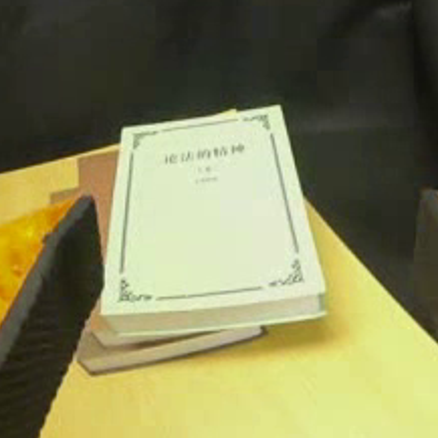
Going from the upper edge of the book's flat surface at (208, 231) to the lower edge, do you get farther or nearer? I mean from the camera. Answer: Nearer
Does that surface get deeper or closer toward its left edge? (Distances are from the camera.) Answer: Deeper
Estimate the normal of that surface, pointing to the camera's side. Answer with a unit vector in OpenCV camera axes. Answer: (-0.27, -0.65, -0.71)
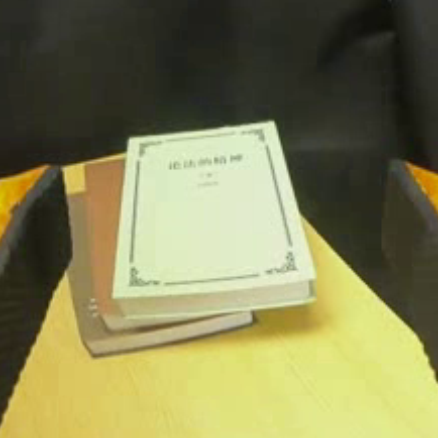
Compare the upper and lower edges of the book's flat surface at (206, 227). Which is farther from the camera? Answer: Upper
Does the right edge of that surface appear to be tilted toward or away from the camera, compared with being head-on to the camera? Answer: Toward
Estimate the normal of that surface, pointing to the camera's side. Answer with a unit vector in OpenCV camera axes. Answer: (-0.23, -0.69, -0.69)
